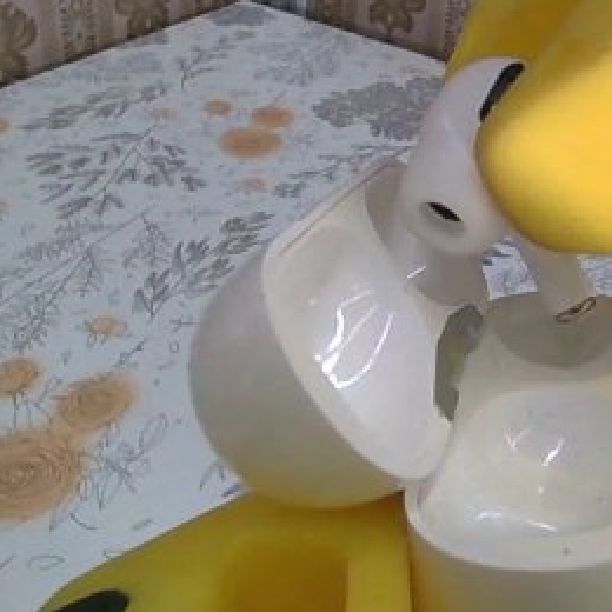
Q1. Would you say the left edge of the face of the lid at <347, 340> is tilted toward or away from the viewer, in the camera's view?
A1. Toward.

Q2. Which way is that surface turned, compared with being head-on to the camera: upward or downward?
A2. Up.

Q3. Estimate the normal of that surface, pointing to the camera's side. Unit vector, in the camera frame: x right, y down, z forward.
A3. [0.73, -0.54, -0.42]

